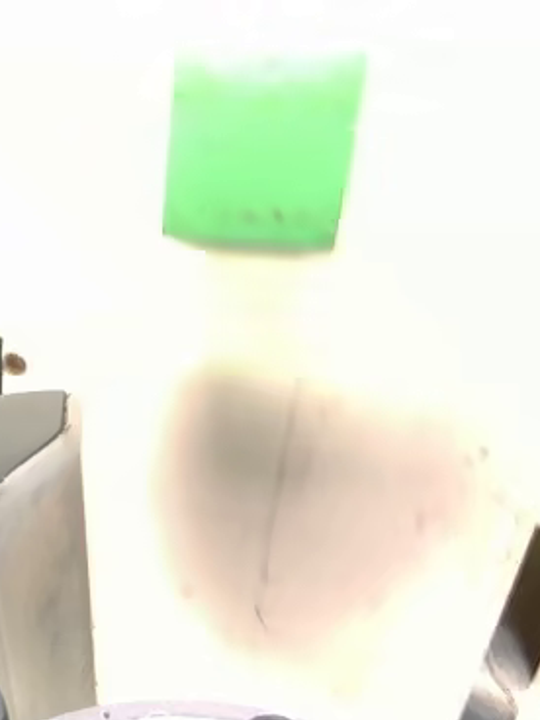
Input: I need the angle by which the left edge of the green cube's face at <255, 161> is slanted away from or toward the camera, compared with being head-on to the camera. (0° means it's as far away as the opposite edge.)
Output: 2° toward
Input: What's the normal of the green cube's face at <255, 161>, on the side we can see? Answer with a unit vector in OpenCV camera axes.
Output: (0.06, 0.29, -0.96)
